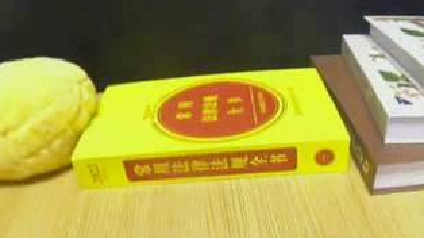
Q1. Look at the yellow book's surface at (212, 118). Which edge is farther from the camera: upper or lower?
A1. Upper.

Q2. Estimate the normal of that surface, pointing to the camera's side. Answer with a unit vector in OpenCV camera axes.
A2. x=-0.09, y=-0.85, z=-0.52

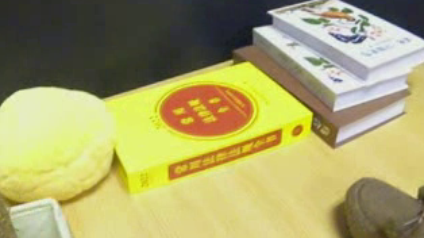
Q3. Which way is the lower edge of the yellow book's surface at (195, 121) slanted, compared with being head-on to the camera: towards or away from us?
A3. Towards.

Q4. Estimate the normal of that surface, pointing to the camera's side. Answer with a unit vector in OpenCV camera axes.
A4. x=0.00, y=-0.80, z=-0.61

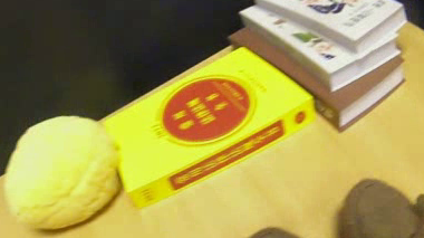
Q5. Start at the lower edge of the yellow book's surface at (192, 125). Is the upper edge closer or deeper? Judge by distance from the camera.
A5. Deeper.

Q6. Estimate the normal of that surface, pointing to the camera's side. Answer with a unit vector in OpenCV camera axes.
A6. x=-0.26, y=-0.70, z=-0.66

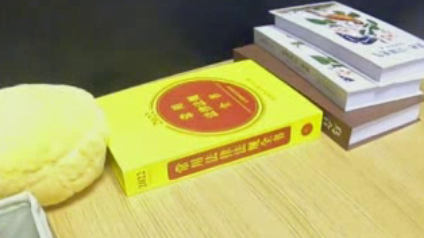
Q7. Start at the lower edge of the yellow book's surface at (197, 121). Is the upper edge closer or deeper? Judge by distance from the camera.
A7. Deeper.

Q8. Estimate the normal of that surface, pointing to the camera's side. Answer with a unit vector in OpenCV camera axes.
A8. x=0.00, y=-0.82, z=-0.57

